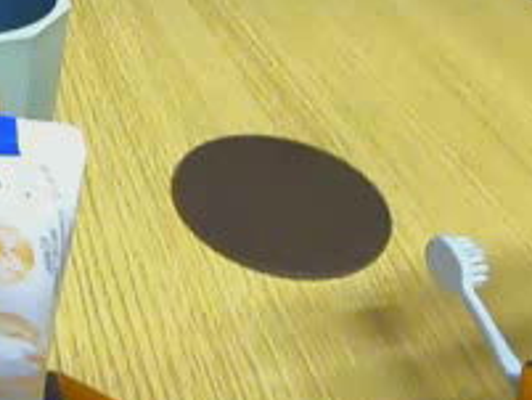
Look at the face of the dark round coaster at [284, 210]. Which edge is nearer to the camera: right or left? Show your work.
Normal (right, down, forward): (0.28, -0.71, -0.64)
Result: The left edge.
